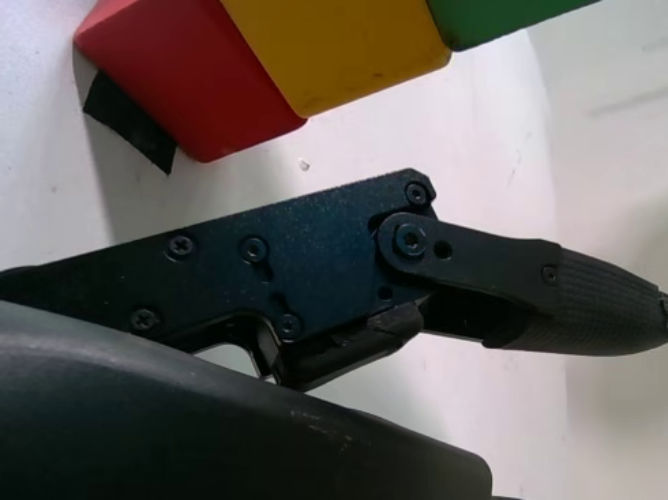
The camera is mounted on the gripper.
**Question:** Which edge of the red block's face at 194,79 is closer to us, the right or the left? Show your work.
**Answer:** Normal (right, down, forward): x=-0.21, y=0.73, z=-0.65
Result: Right.

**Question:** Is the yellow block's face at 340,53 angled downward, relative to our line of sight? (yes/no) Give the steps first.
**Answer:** Normal (right, down, forward): x=-0.23, y=0.71, z=-0.67
Result: Yes.

